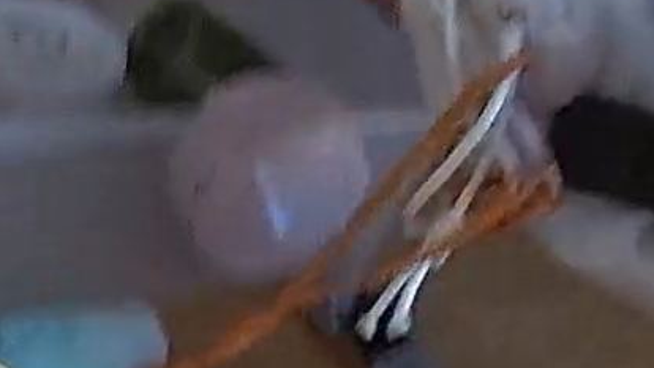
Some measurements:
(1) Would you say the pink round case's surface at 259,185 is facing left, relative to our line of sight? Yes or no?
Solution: no
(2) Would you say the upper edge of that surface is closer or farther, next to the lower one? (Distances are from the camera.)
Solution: closer
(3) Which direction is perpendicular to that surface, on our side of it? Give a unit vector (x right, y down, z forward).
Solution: (0.47, 0.72, -0.51)
